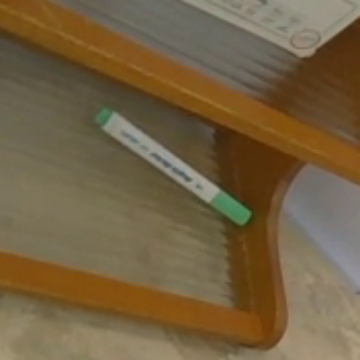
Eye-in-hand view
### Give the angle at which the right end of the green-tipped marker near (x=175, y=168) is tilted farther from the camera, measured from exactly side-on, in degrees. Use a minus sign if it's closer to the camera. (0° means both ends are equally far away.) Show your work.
Ends: right (x=248, y=220); left (x=98, y=113)
Axis, left to right (right, down, forward): (0.78, 0.54, 0.33)
Result: 19

